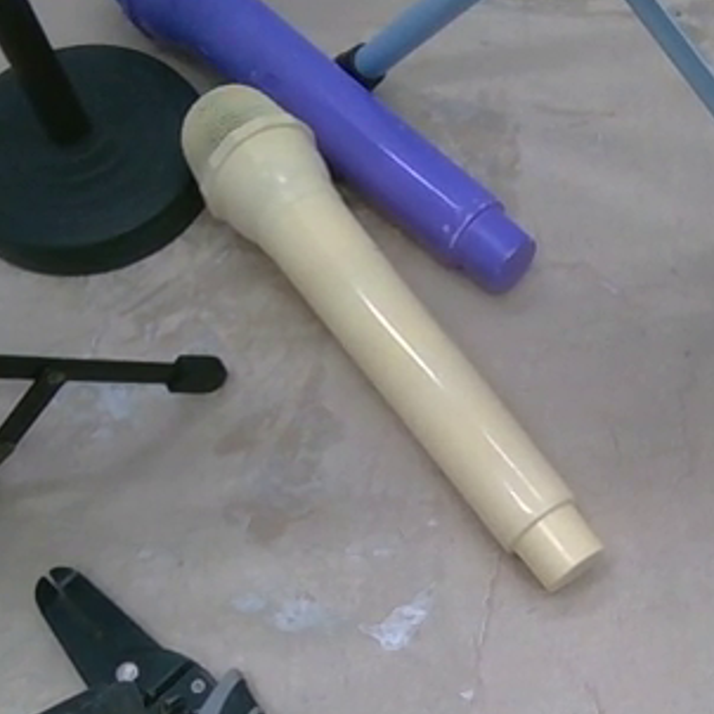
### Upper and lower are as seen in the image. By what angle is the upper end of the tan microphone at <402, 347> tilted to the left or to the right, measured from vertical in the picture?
39° left

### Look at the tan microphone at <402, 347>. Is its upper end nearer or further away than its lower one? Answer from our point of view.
Further away

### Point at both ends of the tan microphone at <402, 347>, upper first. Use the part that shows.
<201, 96> and <581, 573>

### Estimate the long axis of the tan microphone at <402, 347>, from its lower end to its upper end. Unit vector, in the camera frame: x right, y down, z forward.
[-0.56, -0.71, 0.43]

